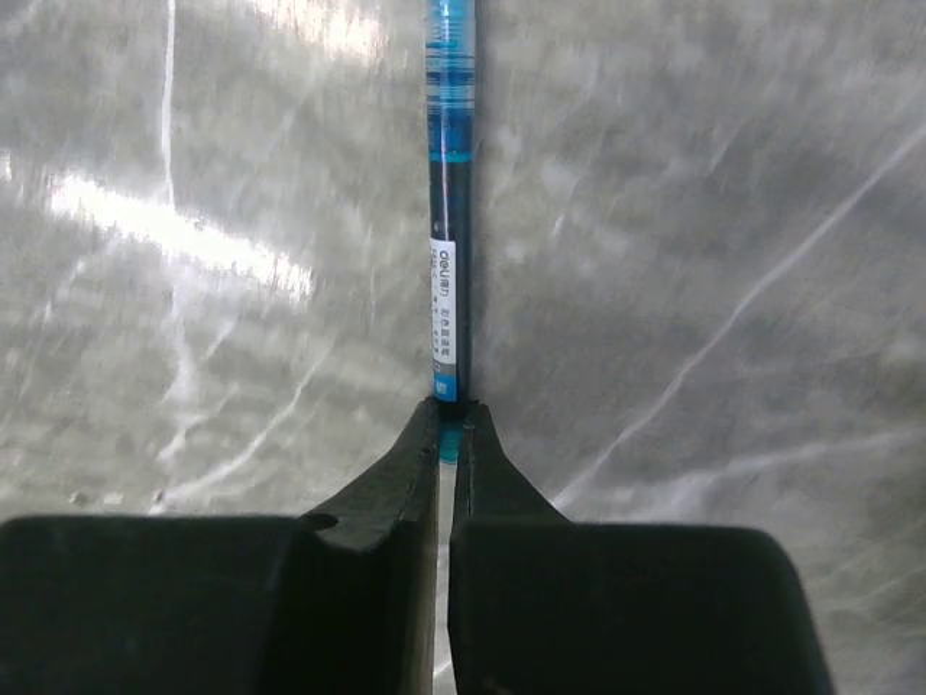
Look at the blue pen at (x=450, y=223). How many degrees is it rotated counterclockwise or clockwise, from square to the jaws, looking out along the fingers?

1° clockwise

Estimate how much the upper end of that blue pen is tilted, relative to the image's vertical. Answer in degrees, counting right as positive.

0

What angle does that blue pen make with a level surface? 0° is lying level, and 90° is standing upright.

1°

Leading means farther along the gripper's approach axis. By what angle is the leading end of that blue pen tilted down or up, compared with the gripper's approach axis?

64° up

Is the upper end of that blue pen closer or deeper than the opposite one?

closer

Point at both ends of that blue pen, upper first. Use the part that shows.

(x=448, y=0) and (x=452, y=419)

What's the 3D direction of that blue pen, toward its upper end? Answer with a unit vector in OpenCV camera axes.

x=0.00, y=-0.91, z=-0.41

